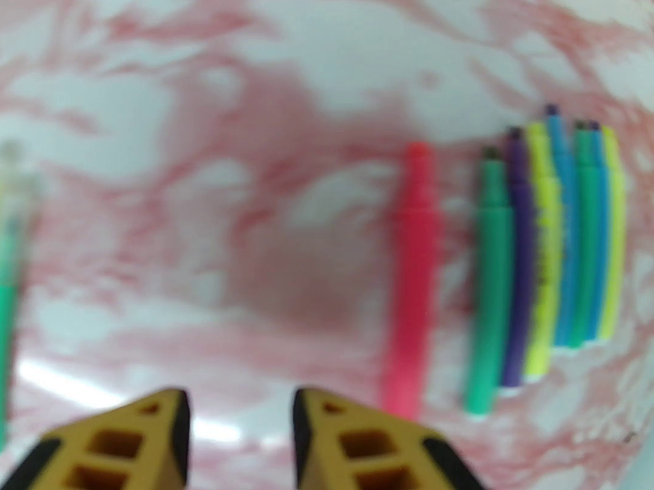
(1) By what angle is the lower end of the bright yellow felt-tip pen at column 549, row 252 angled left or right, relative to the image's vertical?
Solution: 1 deg left
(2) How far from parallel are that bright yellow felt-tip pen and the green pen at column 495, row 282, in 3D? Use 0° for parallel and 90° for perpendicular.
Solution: 0 deg
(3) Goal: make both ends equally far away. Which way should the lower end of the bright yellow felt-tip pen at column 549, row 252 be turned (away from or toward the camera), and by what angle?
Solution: turn it 5 deg toward the camera
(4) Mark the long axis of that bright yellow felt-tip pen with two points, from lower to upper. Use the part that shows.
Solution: column 535, row 380 and column 541, row 123
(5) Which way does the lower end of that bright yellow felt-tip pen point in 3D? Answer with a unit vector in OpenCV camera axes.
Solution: (0.02, 1.00, 0.05)
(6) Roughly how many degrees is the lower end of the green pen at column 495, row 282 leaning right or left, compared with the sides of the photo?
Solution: 3 deg left
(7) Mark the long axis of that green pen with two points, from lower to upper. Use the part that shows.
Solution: column 478, row 415 and column 491, row 147
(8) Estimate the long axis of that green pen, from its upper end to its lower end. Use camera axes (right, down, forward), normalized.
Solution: (0.02, 1.00, 0.06)
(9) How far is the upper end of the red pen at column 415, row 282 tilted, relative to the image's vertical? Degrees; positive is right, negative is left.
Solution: 4
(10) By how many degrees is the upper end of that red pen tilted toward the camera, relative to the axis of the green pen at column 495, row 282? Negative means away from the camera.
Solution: -3
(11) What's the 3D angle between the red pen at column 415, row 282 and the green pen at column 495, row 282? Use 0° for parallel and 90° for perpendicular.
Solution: 4 deg
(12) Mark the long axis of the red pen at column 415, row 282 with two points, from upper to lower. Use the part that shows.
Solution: column 417, row 142 and column 397, row 419
